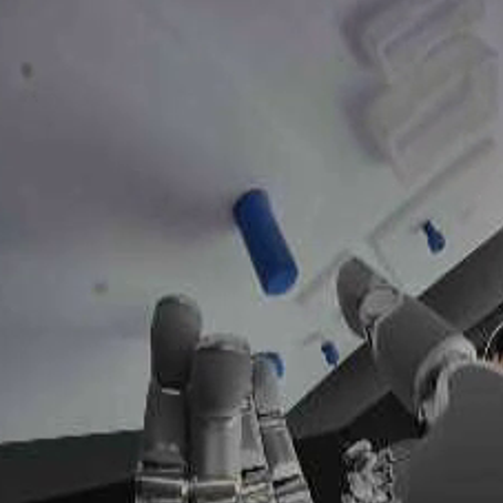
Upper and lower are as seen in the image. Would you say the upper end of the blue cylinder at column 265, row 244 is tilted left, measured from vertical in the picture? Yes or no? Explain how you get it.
Ends: upper column 245, row 193; lower column 286, row 294
Result: yes
